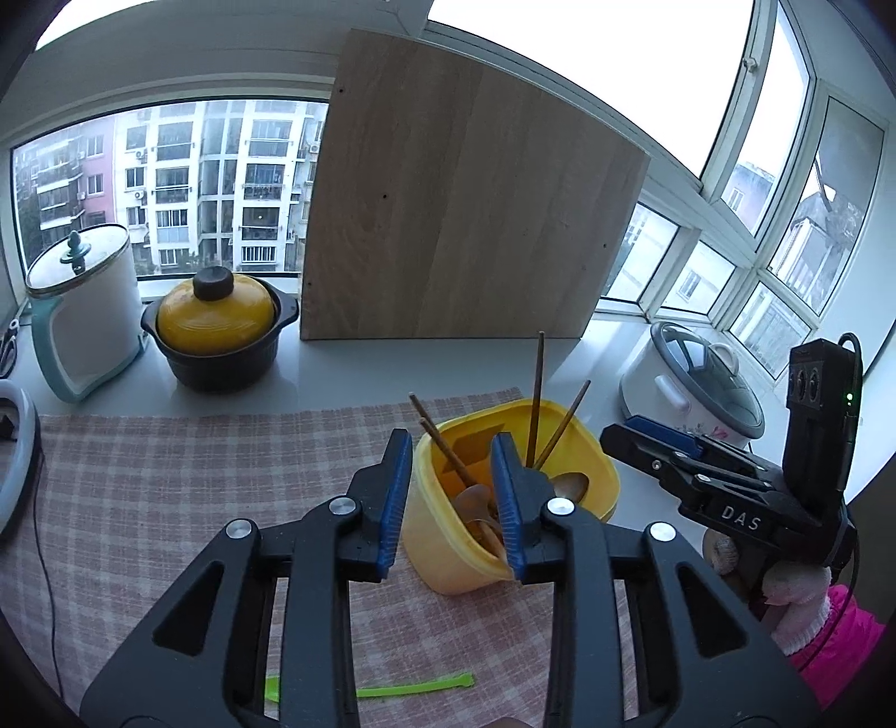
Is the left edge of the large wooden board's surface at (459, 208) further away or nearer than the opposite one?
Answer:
Nearer
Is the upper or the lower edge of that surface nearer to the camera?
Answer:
The upper edge
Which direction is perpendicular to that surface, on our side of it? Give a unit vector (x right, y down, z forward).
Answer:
[0.39, 0.58, -0.71]
